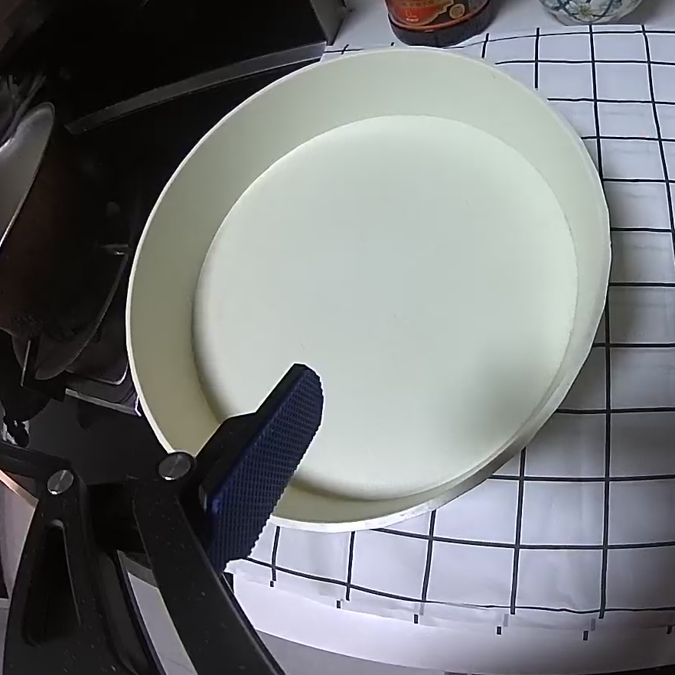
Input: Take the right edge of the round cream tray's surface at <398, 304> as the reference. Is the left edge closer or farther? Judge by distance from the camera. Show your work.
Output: Normal (right, down, forward): (-0.40, -0.29, -0.87)
Result: Farther
